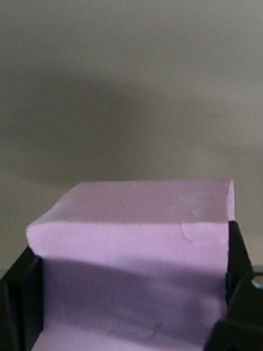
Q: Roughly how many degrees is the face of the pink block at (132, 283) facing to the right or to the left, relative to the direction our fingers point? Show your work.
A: Normal (right, down, forward): x=-0.22, y=0.20, z=-0.96
Fingers: x=0.07, y=-0.32, z=0.94
Result: 8 degrees left
